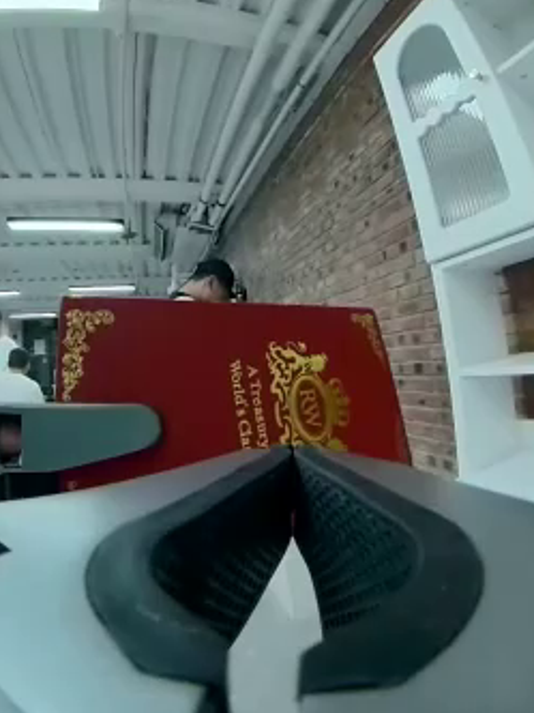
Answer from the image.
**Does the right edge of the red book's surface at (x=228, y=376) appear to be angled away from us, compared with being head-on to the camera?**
yes

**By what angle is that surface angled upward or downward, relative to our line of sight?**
10° upward

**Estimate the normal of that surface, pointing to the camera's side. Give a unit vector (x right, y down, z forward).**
x=0.44, y=-0.22, z=-0.87

